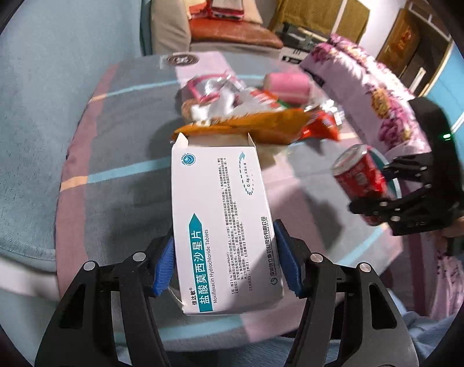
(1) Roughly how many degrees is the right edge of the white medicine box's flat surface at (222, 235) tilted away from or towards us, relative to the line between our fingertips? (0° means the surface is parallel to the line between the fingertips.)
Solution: 5 degrees away.
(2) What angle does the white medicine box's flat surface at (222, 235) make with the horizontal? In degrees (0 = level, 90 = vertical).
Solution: 4 degrees.
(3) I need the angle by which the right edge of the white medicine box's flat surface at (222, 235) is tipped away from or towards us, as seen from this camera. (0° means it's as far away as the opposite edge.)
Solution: 5 degrees away.
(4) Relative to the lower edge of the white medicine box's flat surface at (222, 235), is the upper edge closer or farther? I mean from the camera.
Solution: Farther.
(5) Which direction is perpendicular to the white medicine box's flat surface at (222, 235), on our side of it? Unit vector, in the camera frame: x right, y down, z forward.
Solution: [0.13, -0.43, -0.90]
